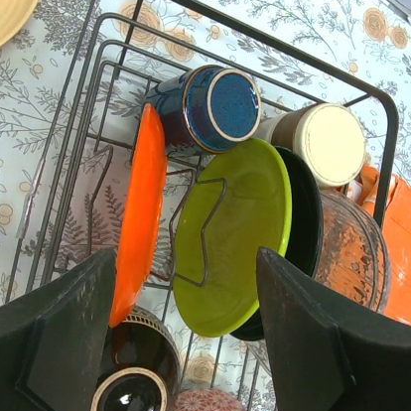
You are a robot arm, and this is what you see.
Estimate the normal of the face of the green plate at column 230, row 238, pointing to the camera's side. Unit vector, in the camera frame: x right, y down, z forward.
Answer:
[-0.81, -0.29, -0.51]
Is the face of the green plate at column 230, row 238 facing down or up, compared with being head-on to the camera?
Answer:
Up.
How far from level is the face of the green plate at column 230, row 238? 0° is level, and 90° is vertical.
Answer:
83°.
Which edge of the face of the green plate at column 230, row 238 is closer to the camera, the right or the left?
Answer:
Right.
